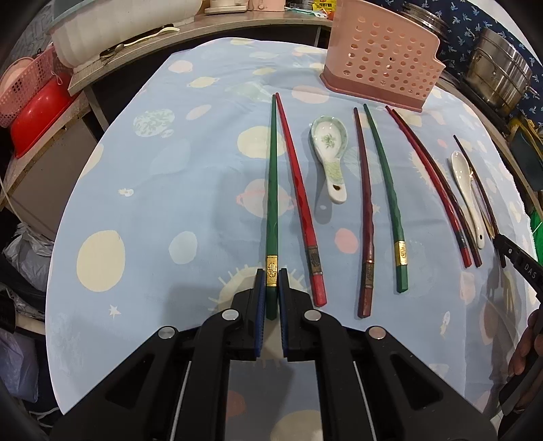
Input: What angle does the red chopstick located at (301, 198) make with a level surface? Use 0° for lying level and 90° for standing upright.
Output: 1 deg
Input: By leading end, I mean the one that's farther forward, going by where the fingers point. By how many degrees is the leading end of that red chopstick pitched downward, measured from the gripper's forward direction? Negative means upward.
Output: -48
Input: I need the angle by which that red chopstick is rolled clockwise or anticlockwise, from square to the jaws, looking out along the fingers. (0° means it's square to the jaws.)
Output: anticlockwise by 8 deg
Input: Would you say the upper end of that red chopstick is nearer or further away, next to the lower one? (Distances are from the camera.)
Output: further away
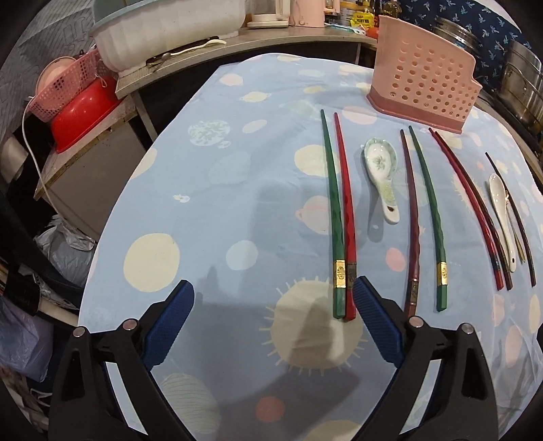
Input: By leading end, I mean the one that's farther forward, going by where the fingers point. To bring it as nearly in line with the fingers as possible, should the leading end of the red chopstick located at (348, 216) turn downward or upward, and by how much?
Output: turn it down by 44 deg
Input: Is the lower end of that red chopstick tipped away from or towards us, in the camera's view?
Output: towards
